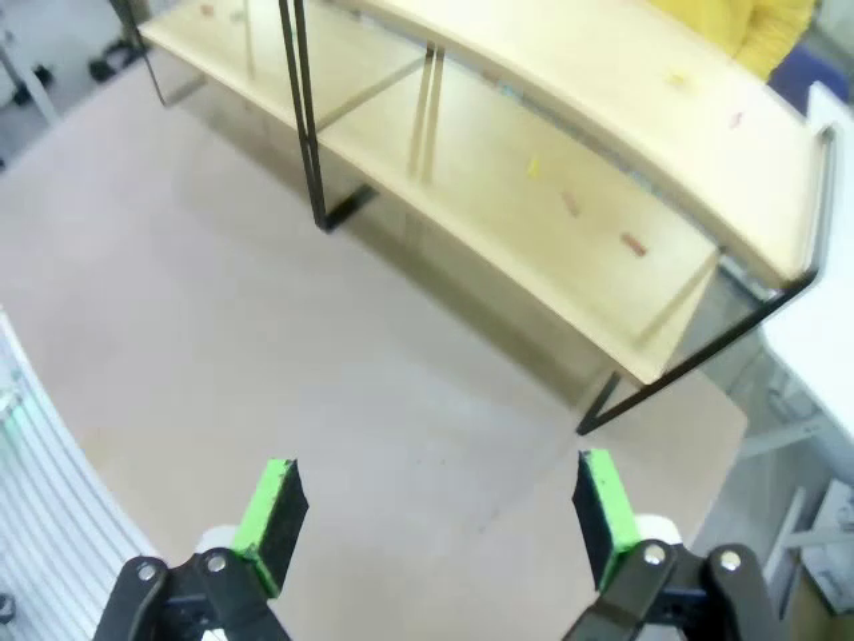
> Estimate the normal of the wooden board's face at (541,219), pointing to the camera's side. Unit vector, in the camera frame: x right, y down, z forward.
x=0.08, y=-0.40, z=-0.91
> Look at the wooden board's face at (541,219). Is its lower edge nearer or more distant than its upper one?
Nearer
